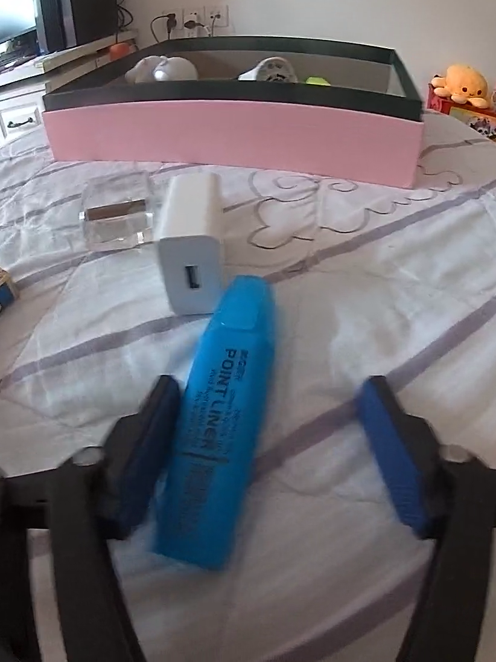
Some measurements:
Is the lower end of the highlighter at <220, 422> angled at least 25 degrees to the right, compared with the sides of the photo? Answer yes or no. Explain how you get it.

Ends: lower <187, 565>; upper <255, 277>
Result: no

